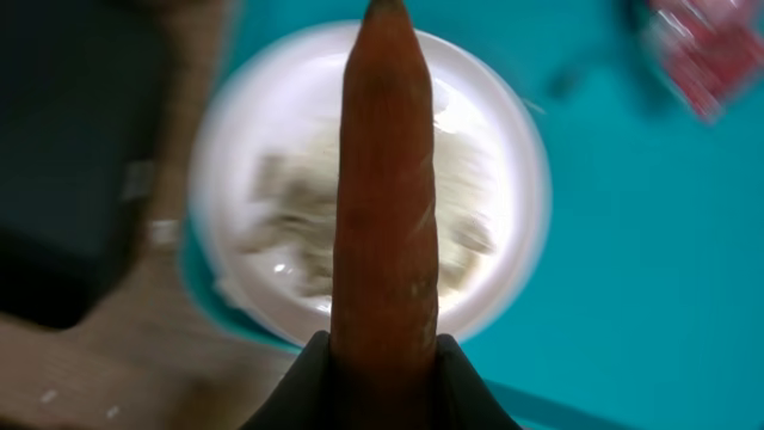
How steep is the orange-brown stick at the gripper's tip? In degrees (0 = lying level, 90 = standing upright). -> 19 degrees
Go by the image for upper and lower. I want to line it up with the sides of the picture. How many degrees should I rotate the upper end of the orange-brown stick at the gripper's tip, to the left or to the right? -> Turn it 1 degree to the left
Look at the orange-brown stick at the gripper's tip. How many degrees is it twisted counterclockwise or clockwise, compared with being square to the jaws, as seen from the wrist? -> 0 degrees
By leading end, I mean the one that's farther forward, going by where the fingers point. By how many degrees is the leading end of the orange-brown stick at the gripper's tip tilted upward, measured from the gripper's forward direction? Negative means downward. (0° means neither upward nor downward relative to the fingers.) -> 60
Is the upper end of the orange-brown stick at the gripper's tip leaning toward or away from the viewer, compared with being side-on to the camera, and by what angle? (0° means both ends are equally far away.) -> 6 degrees away from the viewer
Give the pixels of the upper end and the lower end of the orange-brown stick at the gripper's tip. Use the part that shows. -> (389, 0) and (383, 414)
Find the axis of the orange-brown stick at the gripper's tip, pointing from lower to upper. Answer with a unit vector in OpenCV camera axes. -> [0.02, -1.00, 0.07]
